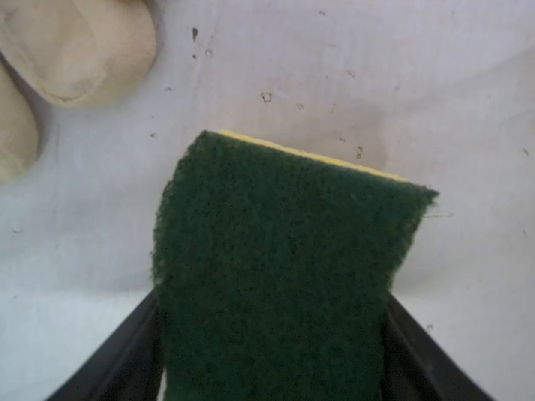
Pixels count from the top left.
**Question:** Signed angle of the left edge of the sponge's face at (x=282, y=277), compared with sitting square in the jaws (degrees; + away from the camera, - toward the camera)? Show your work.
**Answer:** Normal (right, down, forward): x=-0.02, y=0.19, z=-0.98
Line between the fingertips: x=1.00, y=0.00, z=-0.02
Result: 0

